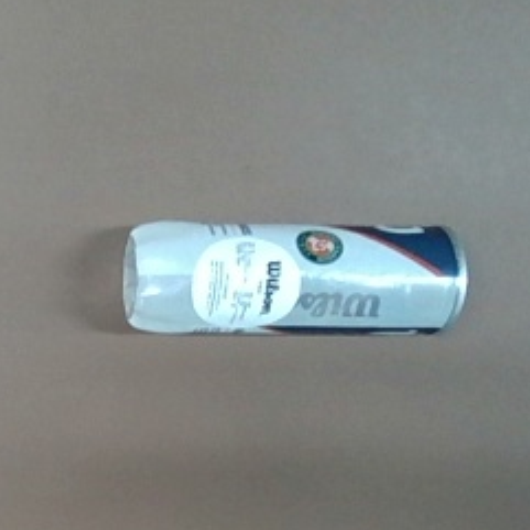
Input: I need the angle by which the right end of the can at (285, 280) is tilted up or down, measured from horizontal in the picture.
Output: 1° up
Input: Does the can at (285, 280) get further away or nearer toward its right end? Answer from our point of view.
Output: further away
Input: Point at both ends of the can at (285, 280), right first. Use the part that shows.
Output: (466, 279) and (123, 282)
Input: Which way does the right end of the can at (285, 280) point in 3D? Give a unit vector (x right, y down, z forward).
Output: x=0.95, y=0.01, z=0.31
